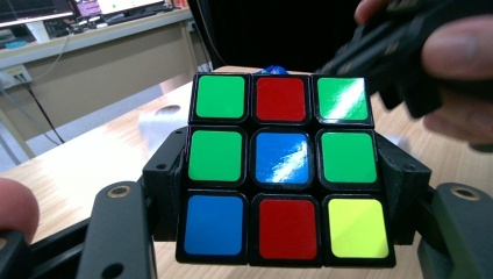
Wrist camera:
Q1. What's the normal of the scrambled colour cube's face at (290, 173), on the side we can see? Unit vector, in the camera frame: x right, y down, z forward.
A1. [-0.03, -0.40, -0.92]

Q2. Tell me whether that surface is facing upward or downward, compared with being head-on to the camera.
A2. upward

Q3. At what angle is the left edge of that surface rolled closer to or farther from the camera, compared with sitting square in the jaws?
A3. farther from the camera by 2 degrees

